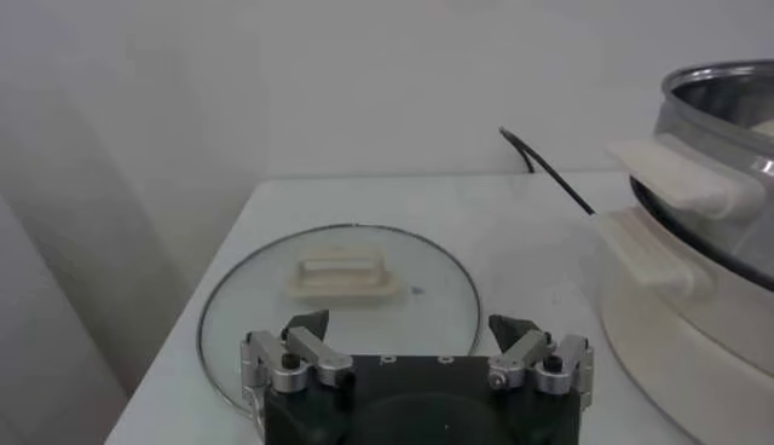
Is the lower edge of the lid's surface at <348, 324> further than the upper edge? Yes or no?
no
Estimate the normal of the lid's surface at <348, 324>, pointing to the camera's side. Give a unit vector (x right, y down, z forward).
[-0.01, -0.82, -0.57]
